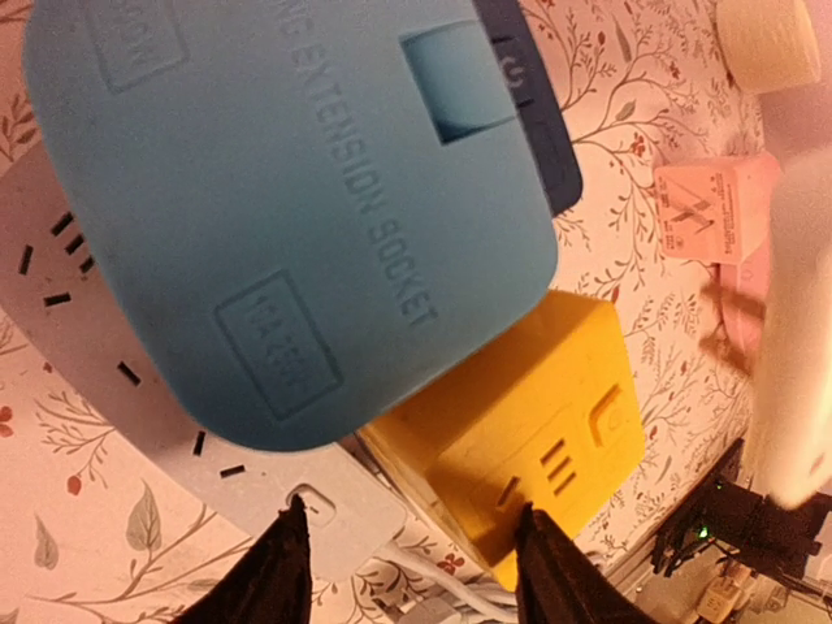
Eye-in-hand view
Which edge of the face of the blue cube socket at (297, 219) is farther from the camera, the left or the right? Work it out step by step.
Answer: Normal (right, down, forward): (0.46, 0.15, -0.87)
Result: Right.
